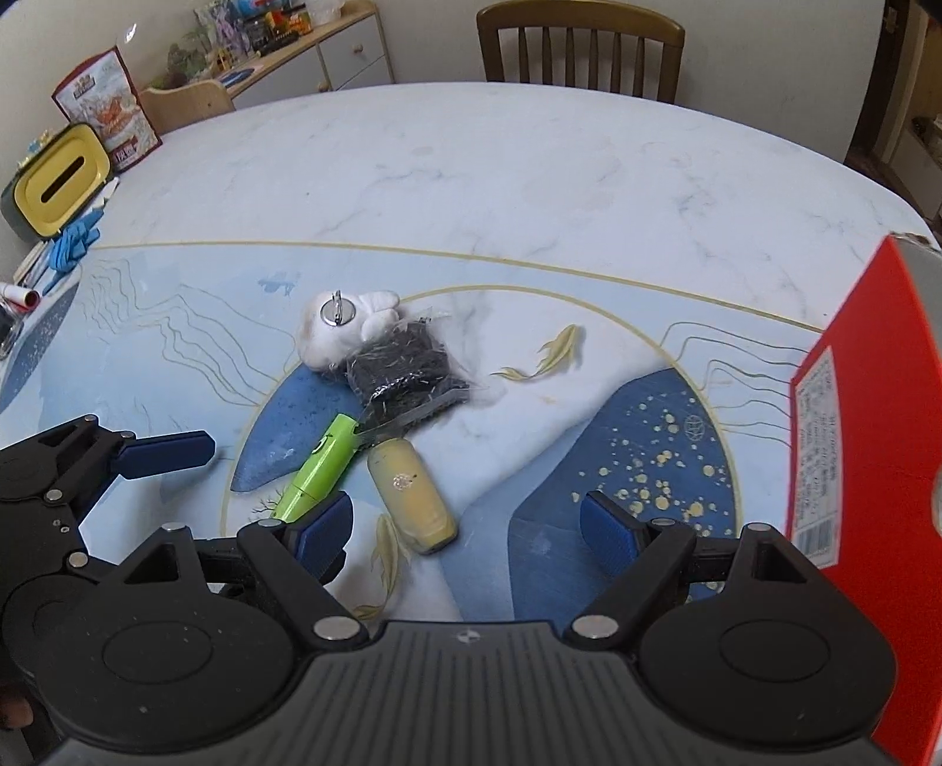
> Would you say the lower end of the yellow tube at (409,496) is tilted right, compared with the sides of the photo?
Yes.
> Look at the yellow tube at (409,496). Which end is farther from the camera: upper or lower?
The upper end.
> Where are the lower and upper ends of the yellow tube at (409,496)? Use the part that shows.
(436,550) and (384,441)
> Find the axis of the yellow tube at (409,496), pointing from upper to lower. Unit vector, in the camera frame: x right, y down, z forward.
x=0.46, y=0.74, z=-0.50
